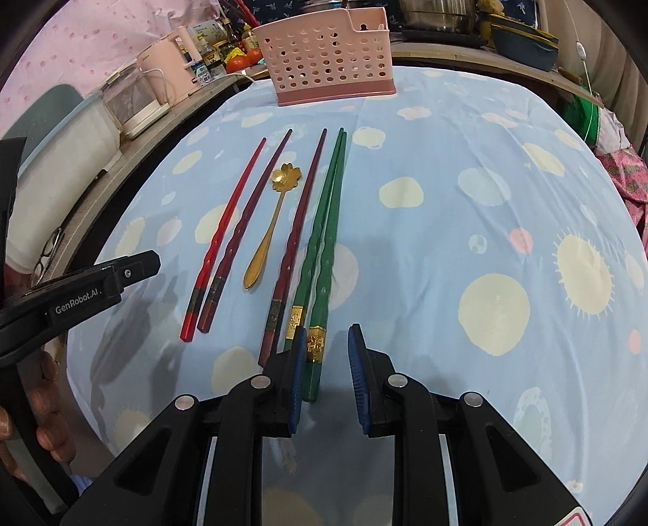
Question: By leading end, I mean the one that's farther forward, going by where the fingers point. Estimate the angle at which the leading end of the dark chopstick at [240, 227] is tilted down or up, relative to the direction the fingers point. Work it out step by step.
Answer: Ends: upper [291, 128]; lower [202, 332]
Axis, lower to upper (right, down, forward): x=0.16, y=-0.84, z=0.51
Fingers: x=0.00, y=-0.22, z=0.98
Result: up by 46 degrees

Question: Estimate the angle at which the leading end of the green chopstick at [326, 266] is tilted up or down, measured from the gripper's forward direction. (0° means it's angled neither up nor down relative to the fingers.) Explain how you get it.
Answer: Ends: upper [344, 132]; lower [308, 401]
Axis, lower to upper (right, down, forward): x=0.12, y=-0.84, z=0.53
Fingers: x=0.00, y=-0.22, z=0.98
Result: up by 45 degrees

